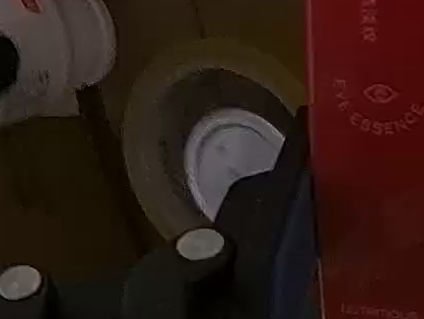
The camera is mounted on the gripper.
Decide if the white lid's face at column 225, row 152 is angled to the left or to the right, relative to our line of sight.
left
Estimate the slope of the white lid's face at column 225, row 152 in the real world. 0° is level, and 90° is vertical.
2°
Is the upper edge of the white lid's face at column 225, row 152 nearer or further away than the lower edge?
nearer
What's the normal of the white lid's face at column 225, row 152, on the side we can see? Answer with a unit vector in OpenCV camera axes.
[-0.55, 0.32, -0.77]
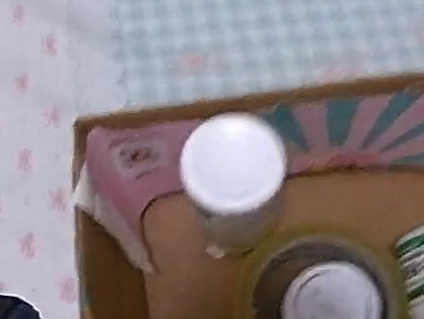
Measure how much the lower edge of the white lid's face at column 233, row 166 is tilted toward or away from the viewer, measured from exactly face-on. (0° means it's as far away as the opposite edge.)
toward by 19°
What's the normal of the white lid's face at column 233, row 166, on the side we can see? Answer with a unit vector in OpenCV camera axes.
[-0.02, -0.34, -0.94]
